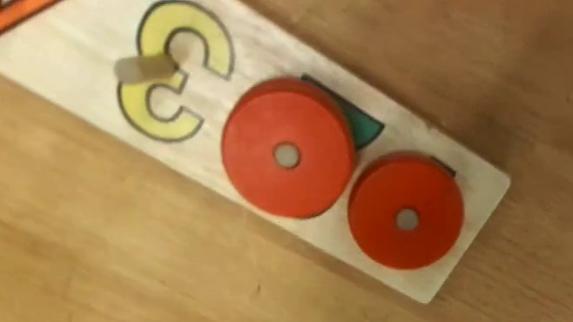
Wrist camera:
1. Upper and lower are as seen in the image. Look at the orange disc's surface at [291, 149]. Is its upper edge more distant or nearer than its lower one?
Nearer.
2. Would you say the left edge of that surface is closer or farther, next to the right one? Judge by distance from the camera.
Farther.
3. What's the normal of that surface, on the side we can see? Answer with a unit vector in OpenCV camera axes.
[-0.15, 0.22, -0.96]
